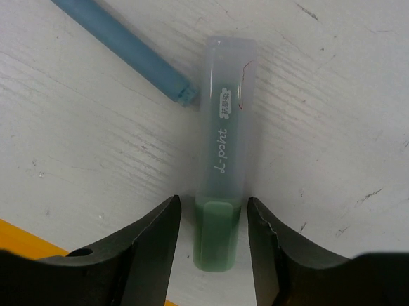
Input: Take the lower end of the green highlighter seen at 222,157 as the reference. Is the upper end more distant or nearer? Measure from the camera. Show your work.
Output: Ends: upper 232,37; lower 213,271
Axis, lower to upper (right, down, forward): [0.07, -0.98, -0.18]
Result: nearer
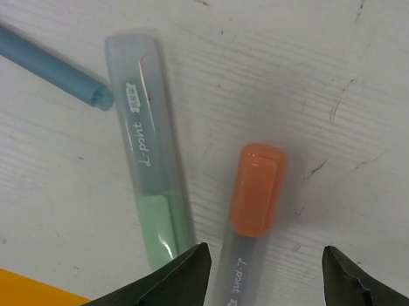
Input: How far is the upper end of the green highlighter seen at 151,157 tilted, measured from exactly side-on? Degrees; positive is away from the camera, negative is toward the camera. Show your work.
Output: Ends: upper 130,34; lower 170,266
Axis, lower to upper (right, down, forward): [-0.12, -0.99, -0.06]
Result: -3
